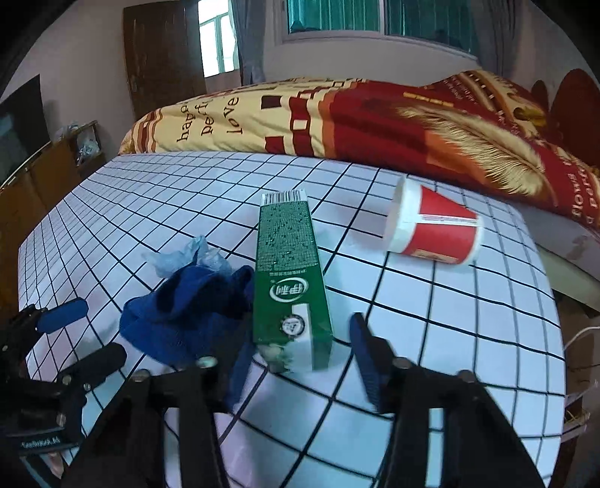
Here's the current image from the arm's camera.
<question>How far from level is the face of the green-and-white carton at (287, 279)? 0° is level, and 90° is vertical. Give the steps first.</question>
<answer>Normal (right, down, forward): (-0.06, -0.73, -0.68)
Up: (-0.07, -0.74, -0.67)
Result: 1°</answer>
